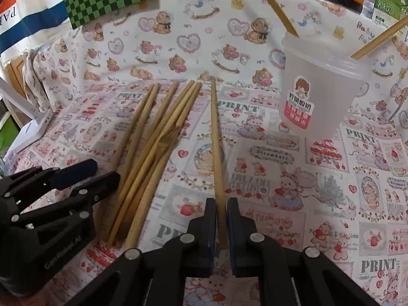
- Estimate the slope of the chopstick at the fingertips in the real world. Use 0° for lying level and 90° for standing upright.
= 4 degrees
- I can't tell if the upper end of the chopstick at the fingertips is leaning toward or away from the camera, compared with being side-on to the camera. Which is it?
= away from the camera
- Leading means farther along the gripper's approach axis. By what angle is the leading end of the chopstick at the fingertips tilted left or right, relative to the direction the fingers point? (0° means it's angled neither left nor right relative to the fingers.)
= 5 degrees left
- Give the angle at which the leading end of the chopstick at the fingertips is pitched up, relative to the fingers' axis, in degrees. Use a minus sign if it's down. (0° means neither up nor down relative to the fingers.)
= 34
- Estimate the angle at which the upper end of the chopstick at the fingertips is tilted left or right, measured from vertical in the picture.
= 4 degrees left
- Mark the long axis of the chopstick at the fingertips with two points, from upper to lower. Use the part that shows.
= <211, 78> and <224, 249>
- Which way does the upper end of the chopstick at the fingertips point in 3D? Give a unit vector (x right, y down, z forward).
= [0.00, -0.73, 0.68]
